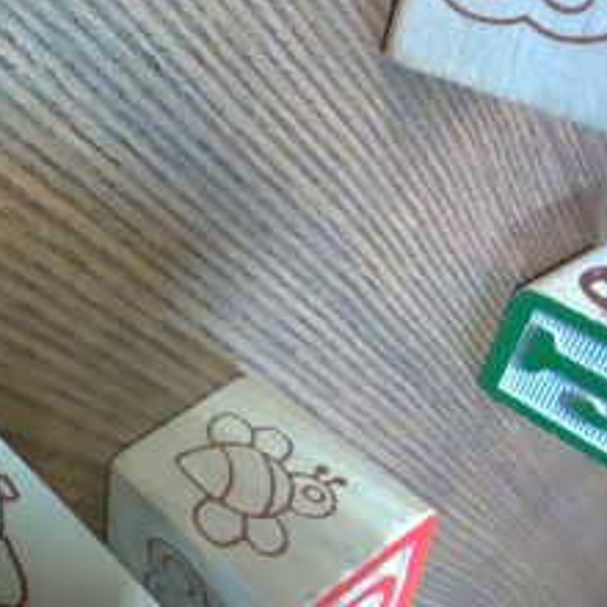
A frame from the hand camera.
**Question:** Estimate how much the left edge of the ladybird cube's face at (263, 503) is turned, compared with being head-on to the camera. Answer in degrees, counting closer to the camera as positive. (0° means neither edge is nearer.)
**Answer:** 7

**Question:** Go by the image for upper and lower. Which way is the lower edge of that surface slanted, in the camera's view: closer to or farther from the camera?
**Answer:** Closer.

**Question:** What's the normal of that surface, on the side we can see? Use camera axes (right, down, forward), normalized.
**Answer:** x=0.10, y=-0.70, z=-0.71

